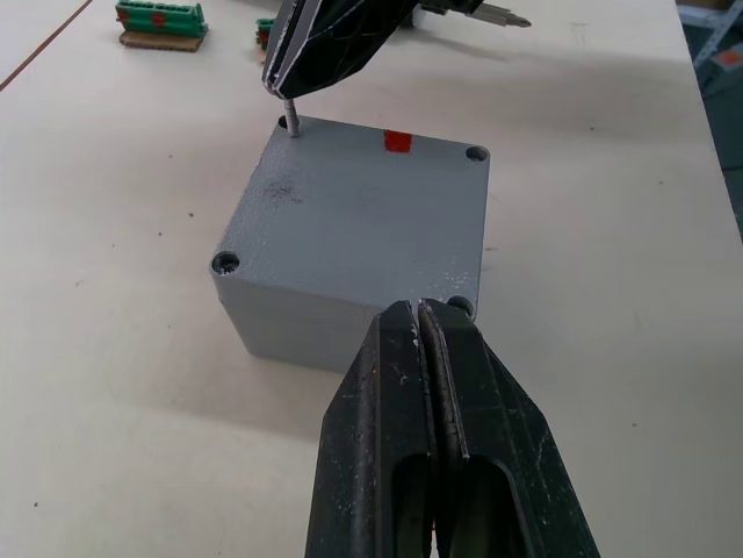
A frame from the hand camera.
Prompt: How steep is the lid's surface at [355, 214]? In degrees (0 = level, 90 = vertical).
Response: 1 degree

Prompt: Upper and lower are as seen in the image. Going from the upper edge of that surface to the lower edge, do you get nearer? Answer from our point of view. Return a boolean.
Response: true

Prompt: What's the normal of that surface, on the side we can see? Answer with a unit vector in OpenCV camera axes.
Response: [0.05, -0.53, -0.85]

